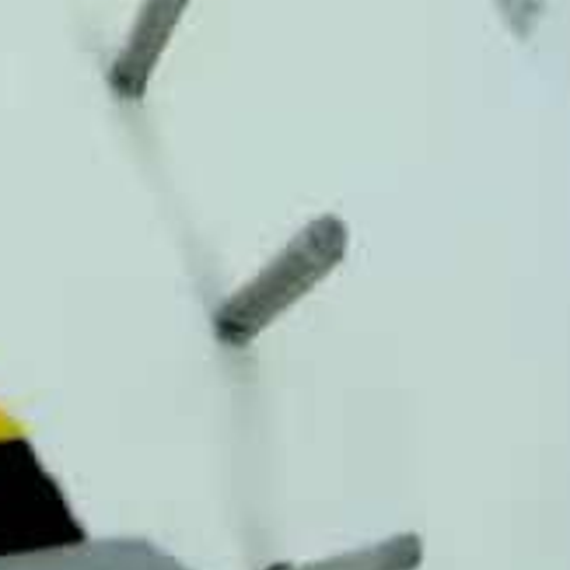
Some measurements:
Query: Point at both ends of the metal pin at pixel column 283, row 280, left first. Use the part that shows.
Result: column 221, row 335 and column 342, row 223
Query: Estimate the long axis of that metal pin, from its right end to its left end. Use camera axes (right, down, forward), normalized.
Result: [-0.54, 0.46, 0.70]
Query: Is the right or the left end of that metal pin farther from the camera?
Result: left
